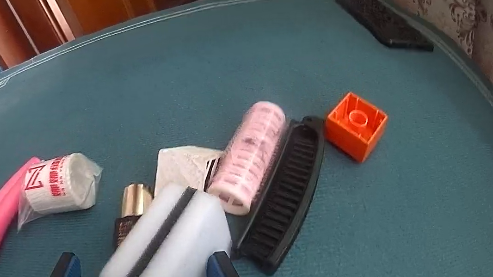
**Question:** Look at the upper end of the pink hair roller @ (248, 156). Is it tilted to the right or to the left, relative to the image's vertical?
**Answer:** Right

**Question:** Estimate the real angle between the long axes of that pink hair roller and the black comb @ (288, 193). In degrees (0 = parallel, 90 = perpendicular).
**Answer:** 2°

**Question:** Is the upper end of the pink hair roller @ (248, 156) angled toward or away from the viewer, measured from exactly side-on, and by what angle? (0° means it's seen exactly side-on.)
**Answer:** Away by 36°

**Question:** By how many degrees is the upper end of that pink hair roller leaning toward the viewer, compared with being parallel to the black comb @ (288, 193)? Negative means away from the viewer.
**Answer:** 2

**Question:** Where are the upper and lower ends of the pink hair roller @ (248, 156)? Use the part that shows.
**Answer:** (273, 103) and (221, 209)

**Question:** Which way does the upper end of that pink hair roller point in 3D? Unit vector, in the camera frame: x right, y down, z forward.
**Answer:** x=0.37, y=-0.71, z=0.60

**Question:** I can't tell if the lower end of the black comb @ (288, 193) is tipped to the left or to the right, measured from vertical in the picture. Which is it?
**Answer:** Left

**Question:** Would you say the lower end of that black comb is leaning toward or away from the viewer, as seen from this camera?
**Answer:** Toward

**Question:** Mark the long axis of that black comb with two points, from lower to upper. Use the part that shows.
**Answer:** (256, 268) and (312, 115)

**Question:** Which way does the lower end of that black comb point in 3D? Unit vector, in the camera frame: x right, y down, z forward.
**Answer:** x=-0.36, y=0.69, z=-0.63

